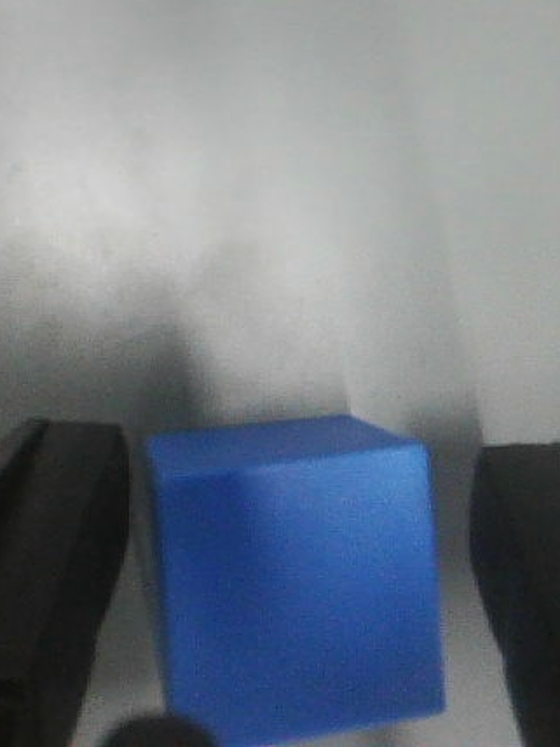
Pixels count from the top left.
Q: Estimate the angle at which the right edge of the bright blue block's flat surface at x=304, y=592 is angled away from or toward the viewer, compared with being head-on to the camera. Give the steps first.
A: Normal (right, down, forward): [0.20, 0.03, -0.98]
Result: 14° away
